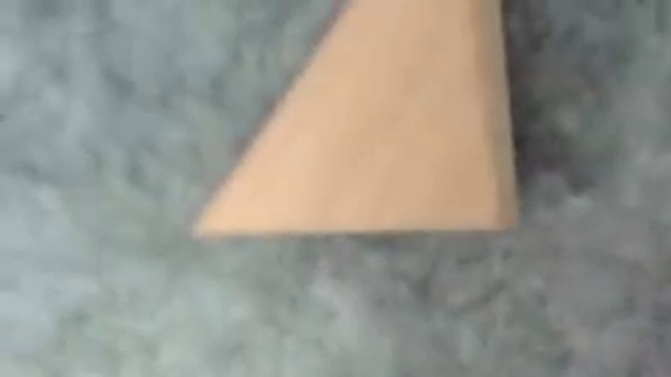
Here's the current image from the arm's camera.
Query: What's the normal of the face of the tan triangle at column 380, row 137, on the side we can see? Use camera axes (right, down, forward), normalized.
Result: (-0.41, 0.07, -0.91)
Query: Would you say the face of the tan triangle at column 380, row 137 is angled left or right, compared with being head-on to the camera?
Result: Left.
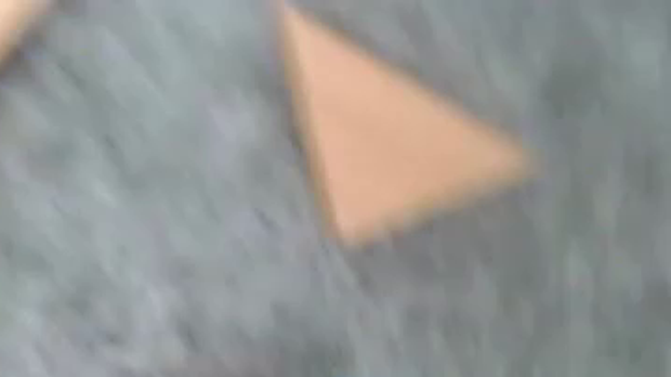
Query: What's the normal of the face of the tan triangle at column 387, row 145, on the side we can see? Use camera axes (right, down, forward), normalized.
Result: (0.34, 0.07, -0.94)
